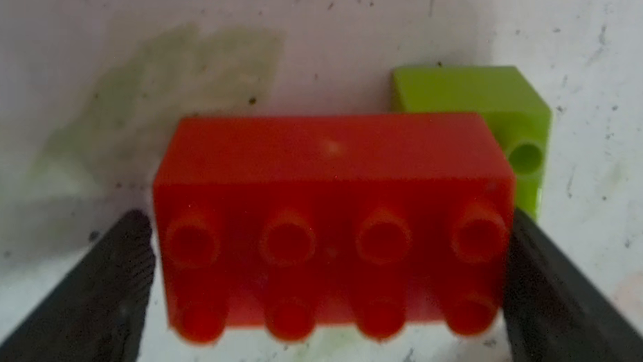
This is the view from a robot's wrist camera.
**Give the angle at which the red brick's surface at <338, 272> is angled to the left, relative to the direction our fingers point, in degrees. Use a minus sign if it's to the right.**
-3

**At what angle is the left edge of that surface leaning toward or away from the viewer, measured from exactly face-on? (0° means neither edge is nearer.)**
Toward the viewer by 5 deg

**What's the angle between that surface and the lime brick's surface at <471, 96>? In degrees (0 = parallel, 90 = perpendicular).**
81 deg

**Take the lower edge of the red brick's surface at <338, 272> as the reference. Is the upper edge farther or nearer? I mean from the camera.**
Nearer

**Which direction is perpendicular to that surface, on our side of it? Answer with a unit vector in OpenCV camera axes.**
(0.04, 0.54, -0.84)

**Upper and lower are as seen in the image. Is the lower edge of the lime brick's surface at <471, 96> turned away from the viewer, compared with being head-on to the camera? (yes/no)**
No

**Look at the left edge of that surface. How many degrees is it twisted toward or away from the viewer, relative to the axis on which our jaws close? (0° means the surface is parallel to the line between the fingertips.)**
Toward the viewer by 2 deg

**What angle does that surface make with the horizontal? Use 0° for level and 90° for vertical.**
87 deg

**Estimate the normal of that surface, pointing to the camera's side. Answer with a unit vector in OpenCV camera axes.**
(0.04, -0.75, -0.66)

